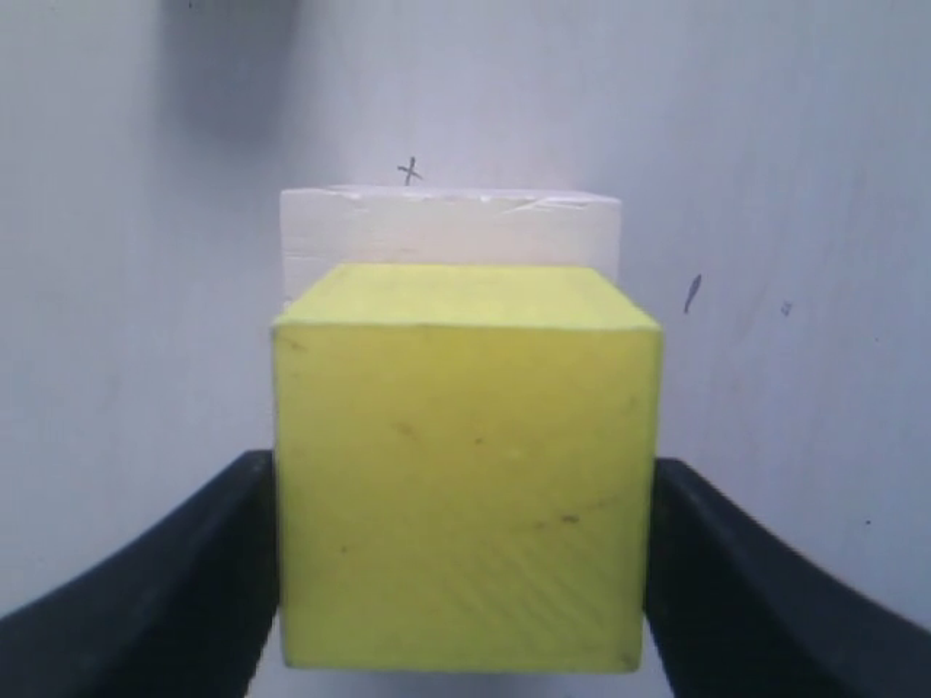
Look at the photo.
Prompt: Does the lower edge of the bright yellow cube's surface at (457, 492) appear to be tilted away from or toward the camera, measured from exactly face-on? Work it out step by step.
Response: Normal (right, down, forward): (0.01, 0.23, -0.97)
Result: away

